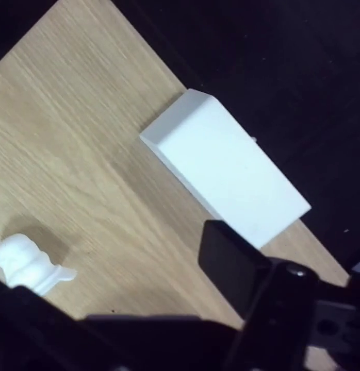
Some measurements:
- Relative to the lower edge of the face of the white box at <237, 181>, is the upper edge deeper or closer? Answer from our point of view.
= closer
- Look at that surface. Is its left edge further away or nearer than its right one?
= nearer
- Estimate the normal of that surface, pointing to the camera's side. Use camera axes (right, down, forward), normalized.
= [0.33, 0.24, -0.91]
